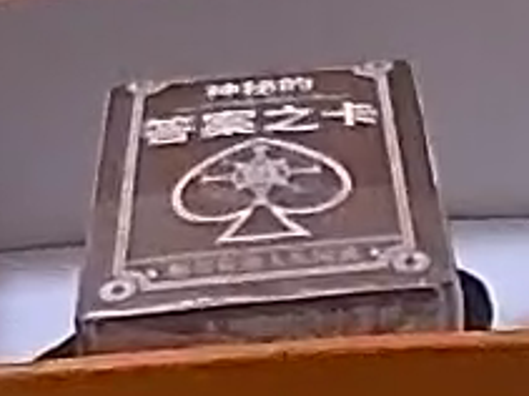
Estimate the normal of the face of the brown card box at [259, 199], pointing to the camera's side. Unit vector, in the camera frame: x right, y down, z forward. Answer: [-0.07, -0.85, -0.52]
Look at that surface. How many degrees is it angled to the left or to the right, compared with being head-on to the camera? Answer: 7 degrees left
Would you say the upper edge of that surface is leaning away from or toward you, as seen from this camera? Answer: away
